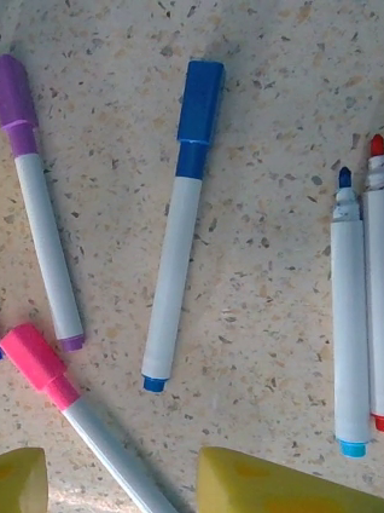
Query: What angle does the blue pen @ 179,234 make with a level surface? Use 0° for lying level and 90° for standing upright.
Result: 3 degrees
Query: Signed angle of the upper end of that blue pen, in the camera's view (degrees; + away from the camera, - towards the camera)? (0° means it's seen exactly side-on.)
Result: -4
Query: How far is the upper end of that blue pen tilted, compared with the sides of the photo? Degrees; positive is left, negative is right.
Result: -10
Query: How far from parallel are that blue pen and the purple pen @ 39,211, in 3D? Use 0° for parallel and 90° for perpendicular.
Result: 22 degrees
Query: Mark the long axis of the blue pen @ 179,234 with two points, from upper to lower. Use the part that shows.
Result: 209,61 and 151,391
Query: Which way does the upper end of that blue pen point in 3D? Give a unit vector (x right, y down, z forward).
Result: [0.17, -0.98, -0.10]
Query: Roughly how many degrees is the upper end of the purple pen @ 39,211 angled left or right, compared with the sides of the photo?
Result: Left by 14 degrees
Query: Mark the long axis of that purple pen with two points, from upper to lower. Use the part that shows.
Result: 1,55 and 74,350
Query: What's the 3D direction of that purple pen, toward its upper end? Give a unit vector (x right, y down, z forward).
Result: [-0.21, -0.97, -0.07]
